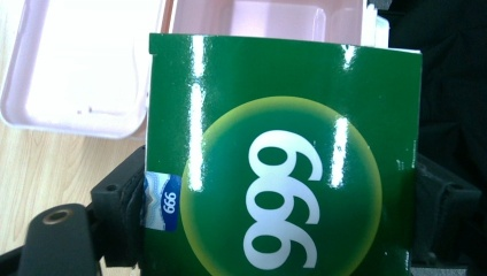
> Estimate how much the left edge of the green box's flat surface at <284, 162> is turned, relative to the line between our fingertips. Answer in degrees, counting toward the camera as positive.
-1
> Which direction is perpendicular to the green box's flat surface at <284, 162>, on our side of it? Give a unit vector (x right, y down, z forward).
(-0.01, 0.01, -1.00)
